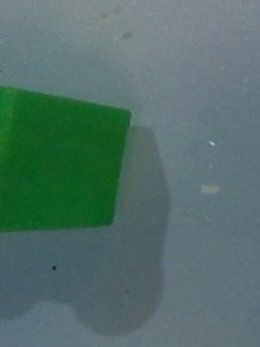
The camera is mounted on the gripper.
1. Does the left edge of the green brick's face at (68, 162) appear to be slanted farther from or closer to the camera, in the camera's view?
Closer.
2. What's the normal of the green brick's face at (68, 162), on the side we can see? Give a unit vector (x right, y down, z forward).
[0.85, 0.11, -0.52]
